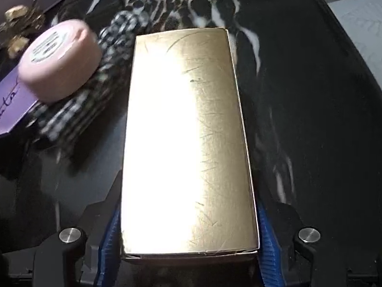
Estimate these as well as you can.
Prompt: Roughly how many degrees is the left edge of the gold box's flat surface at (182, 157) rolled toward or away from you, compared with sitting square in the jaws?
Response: Away from me by 5 degrees.

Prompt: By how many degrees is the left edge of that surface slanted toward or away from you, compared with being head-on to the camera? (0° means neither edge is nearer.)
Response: Away from me by 7 degrees.

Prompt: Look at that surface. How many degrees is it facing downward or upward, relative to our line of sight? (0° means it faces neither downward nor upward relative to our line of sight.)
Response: Upward by 22 degrees.

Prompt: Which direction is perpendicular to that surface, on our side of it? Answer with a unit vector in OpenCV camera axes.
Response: [-0.08, -0.42, -0.90]

